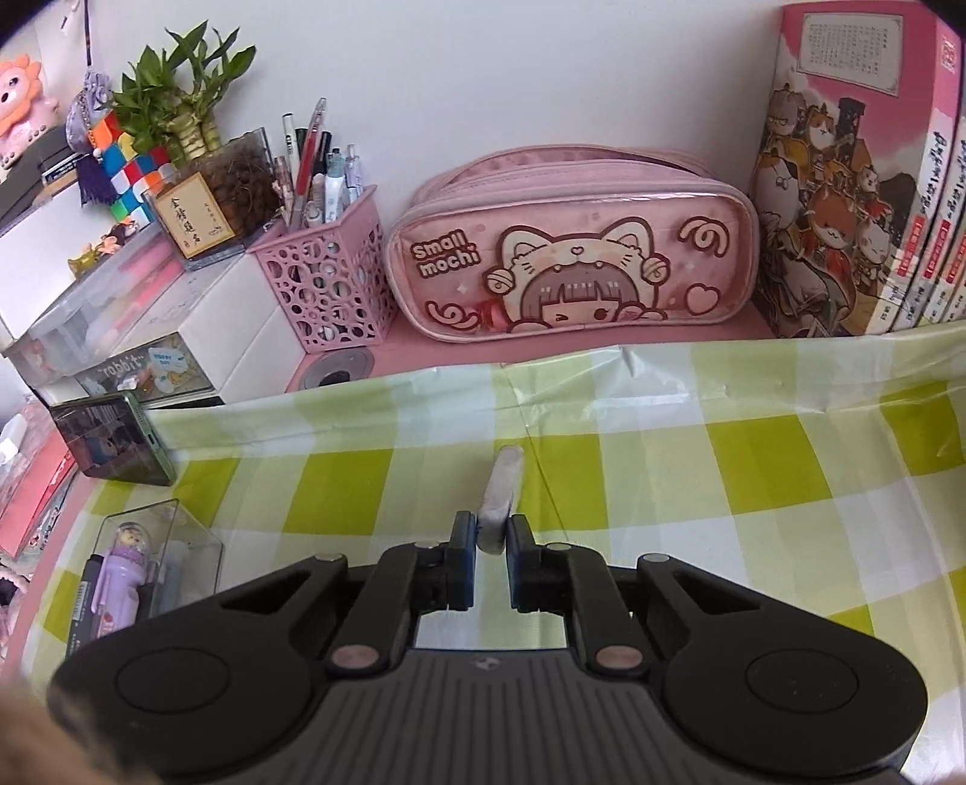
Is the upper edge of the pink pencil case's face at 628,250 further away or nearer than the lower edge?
nearer
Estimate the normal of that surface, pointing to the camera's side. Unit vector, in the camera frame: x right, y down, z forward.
[-0.02, 0.64, -0.77]
